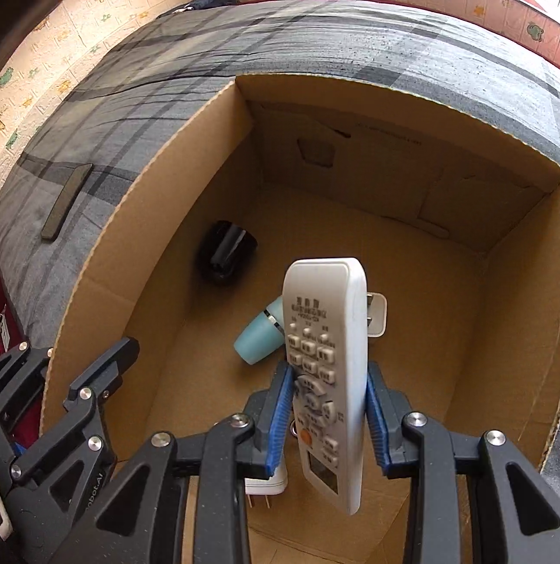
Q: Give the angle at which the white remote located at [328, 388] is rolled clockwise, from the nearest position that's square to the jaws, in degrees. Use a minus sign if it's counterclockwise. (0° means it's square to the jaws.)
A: -3
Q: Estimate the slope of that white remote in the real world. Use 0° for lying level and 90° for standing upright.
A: 22 degrees
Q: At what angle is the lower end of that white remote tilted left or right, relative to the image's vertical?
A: Right by 3 degrees
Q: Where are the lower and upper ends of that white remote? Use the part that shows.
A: [335, 515] and [322, 258]
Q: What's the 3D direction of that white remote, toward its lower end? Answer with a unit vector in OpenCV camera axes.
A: [0.06, 1.00, 0.04]
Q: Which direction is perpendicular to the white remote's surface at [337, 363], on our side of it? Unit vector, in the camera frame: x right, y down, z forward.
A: [-0.85, 0.07, -0.53]
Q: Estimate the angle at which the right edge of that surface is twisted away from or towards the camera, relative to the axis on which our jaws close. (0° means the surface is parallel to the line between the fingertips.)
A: Towards the camera by 48 degrees
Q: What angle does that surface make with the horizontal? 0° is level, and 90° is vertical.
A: 49 degrees
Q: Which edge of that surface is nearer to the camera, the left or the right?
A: The right edge
